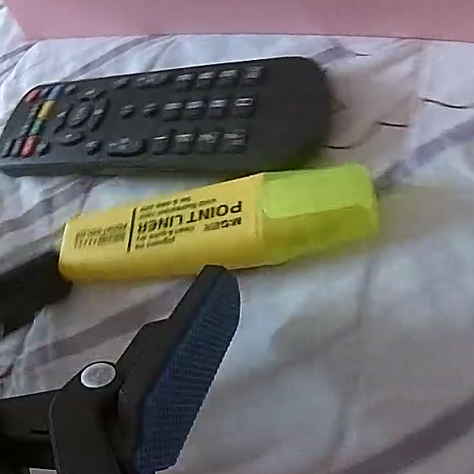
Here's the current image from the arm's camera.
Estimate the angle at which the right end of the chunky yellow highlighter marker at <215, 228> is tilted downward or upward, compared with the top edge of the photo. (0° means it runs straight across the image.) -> Up by 11 degrees.
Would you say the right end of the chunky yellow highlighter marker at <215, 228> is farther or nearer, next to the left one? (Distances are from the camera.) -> Nearer.
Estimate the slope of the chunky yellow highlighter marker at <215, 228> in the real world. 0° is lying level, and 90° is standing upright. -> 0 degrees.
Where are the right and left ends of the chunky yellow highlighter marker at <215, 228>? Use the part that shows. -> <375, 196> and <57, 257>
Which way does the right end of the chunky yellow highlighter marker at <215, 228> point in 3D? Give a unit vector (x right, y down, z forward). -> [0.92, -0.18, -0.34]
